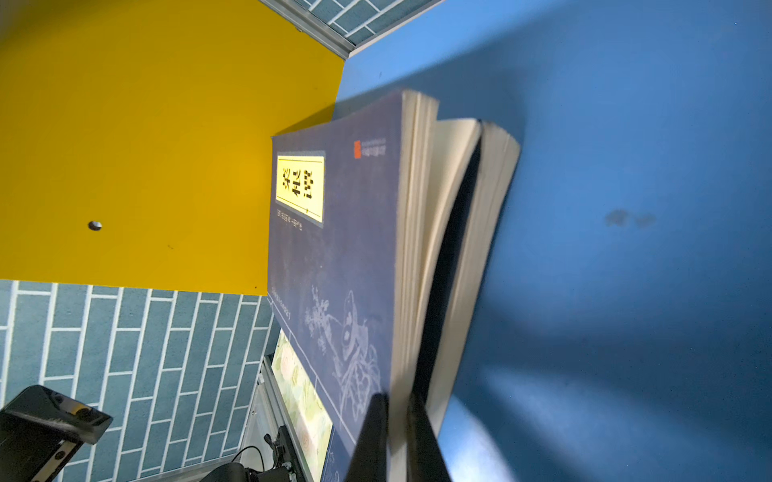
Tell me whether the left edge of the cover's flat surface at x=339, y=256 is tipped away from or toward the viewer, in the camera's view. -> away from the viewer
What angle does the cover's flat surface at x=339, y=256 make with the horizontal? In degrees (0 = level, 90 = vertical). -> 10°
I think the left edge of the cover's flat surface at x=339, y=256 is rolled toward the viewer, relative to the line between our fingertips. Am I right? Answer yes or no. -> no
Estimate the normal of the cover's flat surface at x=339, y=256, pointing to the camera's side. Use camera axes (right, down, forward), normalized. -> x=-0.84, y=0.01, z=-0.55
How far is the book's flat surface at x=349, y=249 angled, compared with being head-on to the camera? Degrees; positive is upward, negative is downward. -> -4
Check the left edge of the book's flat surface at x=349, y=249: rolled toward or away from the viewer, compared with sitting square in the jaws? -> away from the viewer
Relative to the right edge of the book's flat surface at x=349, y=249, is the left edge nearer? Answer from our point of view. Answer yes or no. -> no
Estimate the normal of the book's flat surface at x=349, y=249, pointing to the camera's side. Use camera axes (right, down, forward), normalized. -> x=-0.84, y=0.01, z=-0.55
